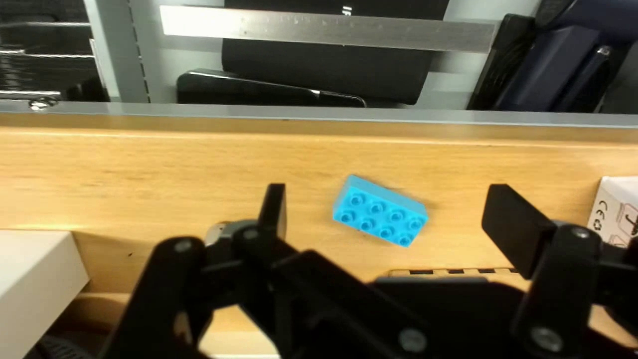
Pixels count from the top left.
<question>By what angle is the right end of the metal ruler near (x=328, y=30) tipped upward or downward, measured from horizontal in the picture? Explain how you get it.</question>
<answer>Ends: right (x=495, y=41); left (x=160, y=20)
Result: Downward by 4 degrees.</answer>
